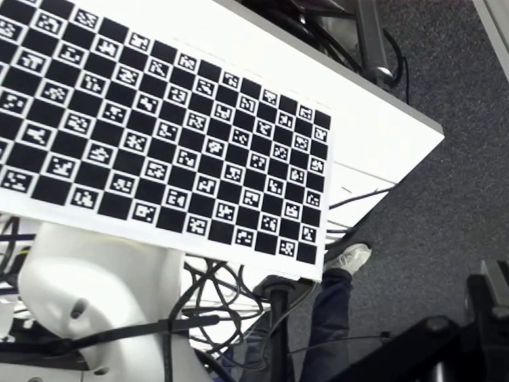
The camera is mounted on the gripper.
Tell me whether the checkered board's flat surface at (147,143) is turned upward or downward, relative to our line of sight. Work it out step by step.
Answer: Normal (right, down, forward): x=0.32, y=-0.41, z=-0.85
Result: Upward.
